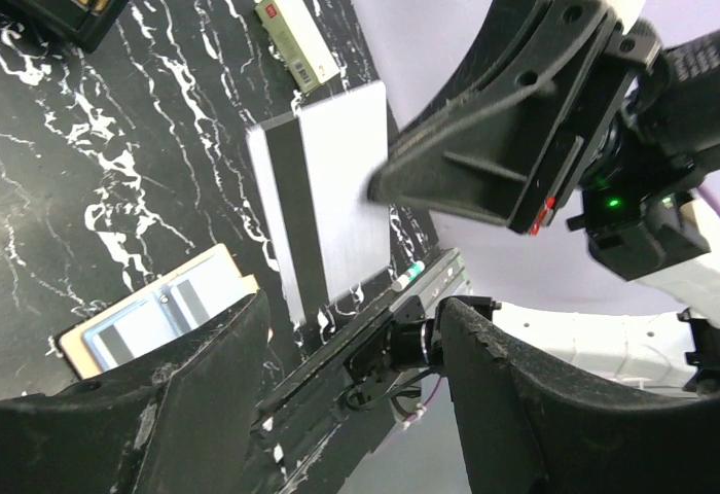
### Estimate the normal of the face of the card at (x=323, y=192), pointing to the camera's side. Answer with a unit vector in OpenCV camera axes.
x=0.62, y=0.43, z=-0.65

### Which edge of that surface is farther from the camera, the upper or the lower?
The lower edge

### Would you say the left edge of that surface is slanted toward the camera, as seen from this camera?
Yes

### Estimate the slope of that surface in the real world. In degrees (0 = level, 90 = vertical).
39 degrees

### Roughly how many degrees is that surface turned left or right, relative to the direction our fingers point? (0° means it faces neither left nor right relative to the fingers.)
Right by 39 degrees

